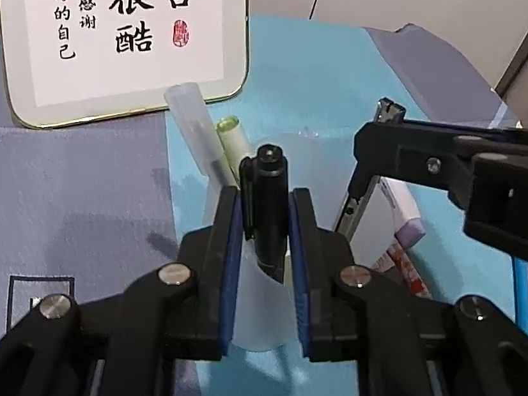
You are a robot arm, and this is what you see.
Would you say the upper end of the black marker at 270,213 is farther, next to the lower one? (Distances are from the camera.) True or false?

False.

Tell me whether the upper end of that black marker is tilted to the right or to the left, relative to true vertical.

Left.

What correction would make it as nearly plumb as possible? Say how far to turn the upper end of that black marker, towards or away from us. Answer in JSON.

{"turn": "towards", "degrees": 17}

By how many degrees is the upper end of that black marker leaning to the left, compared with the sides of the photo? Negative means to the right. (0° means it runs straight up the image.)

2

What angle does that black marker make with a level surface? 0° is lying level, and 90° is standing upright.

63°.

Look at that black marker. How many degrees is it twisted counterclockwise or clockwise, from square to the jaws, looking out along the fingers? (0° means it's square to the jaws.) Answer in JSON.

{"direction": "CCW", "degrees": 3}

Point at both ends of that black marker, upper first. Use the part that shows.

267,144 and 273,282

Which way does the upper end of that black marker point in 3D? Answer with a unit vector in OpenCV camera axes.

x=-0.04, y=-0.85, z=-0.53

